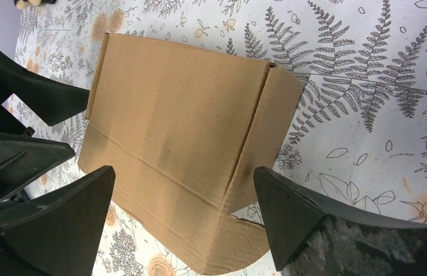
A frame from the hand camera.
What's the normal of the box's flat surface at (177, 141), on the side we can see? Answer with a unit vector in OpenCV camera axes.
(-0.55, -0.04, -0.83)
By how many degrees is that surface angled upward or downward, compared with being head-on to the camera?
up by 2 degrees
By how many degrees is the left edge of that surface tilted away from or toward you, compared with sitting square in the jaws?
away by 39 degrees
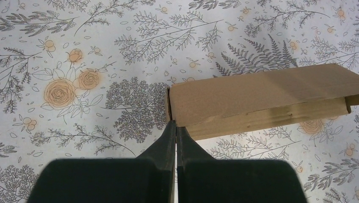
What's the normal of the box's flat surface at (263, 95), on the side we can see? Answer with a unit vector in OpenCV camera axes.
(-0.02, -0.74, -0.67)
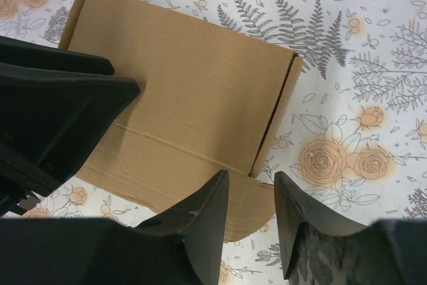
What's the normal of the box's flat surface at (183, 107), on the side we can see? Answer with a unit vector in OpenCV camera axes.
(-0.29, -0.04, -0.96)
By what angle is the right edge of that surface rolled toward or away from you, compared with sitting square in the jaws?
toward by 8 degrees
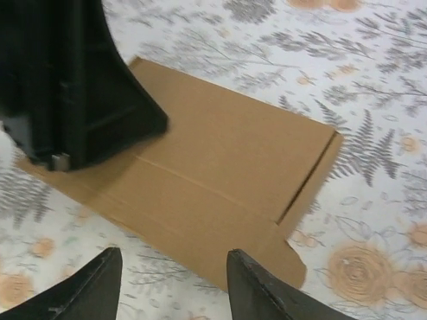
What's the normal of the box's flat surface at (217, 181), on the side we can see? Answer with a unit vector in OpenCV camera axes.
(-0.07, -0.60, -0.80)
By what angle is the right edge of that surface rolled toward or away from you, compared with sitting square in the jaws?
toward by 8 degrees
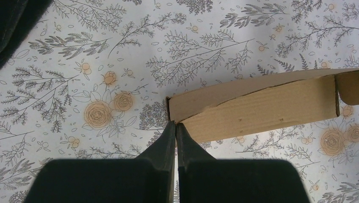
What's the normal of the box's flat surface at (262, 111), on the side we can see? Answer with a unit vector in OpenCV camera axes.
(0.08, 0.09, -0.99)
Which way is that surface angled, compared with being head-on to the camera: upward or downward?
down
